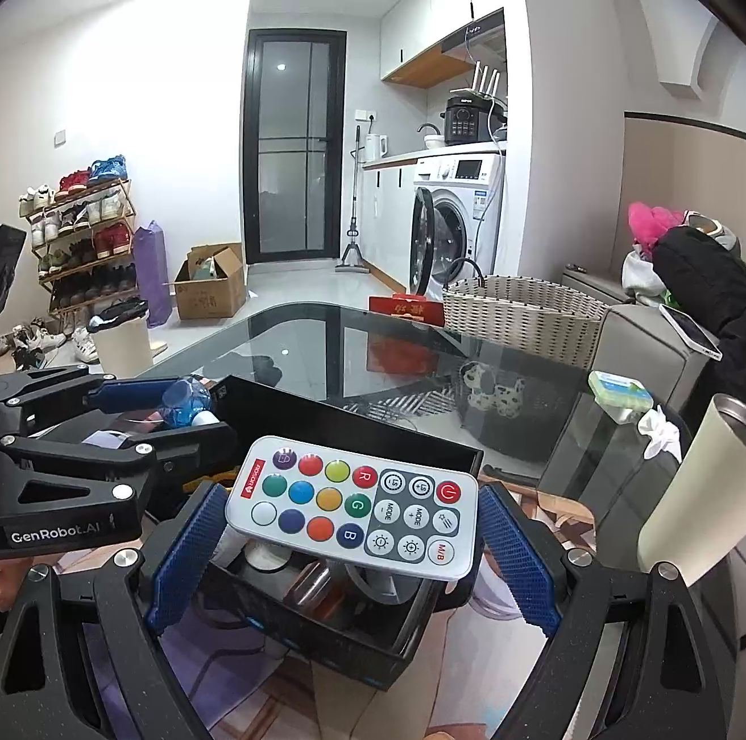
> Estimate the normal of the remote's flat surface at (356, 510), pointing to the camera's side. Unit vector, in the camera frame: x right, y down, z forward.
(0.04, -0.69, -0.72)
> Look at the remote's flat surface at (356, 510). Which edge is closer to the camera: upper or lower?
the lower edge
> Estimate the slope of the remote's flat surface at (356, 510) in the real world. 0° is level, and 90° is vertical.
18°
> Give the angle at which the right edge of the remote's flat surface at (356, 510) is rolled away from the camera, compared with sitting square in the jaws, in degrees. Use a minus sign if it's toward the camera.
-1
